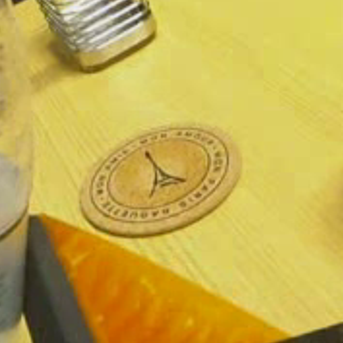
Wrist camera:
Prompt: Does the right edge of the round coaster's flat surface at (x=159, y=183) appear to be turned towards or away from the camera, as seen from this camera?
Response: towards

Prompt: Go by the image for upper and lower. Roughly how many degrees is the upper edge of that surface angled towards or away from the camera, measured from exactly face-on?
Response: 45° away

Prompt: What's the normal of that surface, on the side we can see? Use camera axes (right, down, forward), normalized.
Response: (-0.21, -0.70, -0.68)

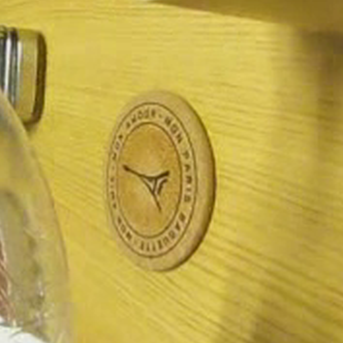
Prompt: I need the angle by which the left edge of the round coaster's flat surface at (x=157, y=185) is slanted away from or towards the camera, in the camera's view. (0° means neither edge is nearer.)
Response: 54° away

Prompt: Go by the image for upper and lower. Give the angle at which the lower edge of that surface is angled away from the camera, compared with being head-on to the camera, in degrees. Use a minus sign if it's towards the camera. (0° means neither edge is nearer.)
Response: -6

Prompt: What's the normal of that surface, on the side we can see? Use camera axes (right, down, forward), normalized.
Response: (-0.80, -0.07, -0.60)

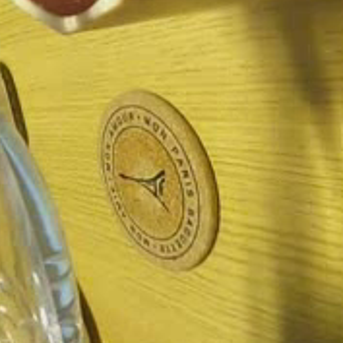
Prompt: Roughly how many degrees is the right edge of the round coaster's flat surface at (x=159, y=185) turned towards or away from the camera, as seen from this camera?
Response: 56° towards

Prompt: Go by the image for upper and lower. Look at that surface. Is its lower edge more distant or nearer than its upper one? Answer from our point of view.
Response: more distant

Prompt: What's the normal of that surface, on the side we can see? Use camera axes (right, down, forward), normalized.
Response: (-0.80, 0.18, -0.57)

